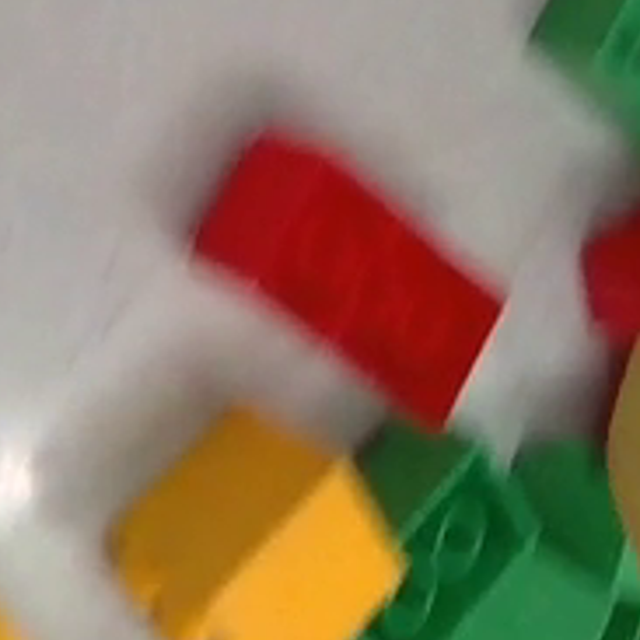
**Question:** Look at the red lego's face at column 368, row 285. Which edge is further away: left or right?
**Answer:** right

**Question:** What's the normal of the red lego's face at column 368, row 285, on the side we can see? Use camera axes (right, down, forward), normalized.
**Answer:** [0.65, 0.29, -0.70]

